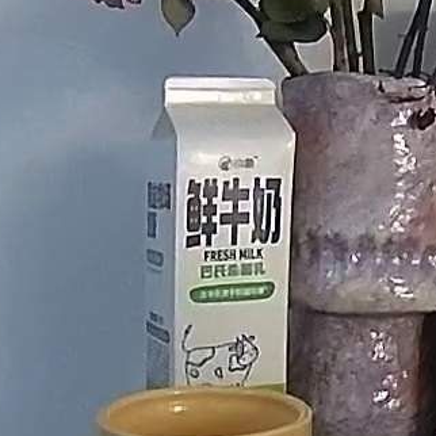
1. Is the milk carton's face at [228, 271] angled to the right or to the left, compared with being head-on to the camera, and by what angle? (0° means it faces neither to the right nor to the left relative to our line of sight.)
right by 19 deg
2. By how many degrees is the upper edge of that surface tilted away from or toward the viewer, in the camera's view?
toward by 6 deg
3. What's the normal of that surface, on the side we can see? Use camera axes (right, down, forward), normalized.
[0.31, 0.05, -0.95]
